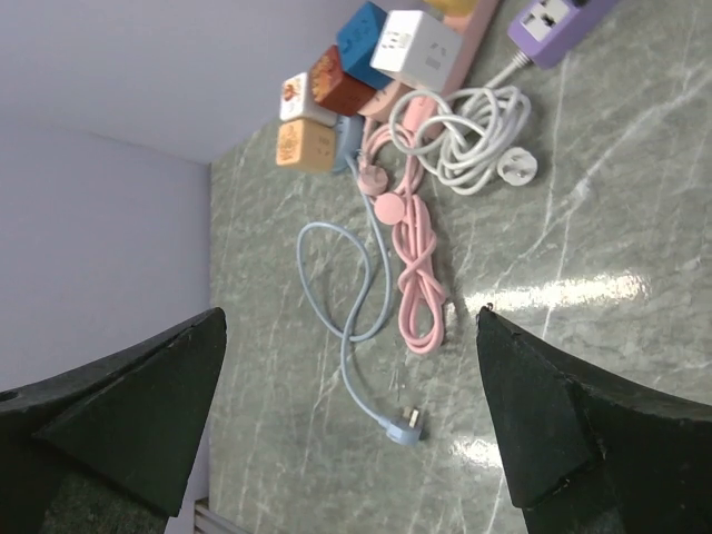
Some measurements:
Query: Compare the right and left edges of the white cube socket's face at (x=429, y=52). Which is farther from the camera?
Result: The right edge.
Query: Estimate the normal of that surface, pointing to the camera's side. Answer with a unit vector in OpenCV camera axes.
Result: x=0.44, y=0.42, z=-0.79
